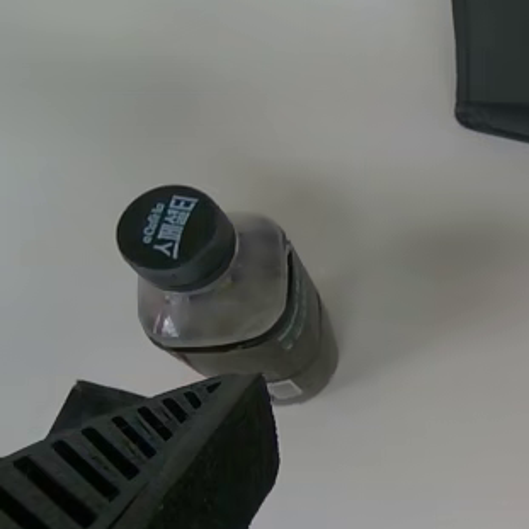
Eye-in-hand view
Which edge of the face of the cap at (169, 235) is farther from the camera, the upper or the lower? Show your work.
Normal (right, down, forward): [-0.27, -0.44, -0.86]
Result: The upper edge.

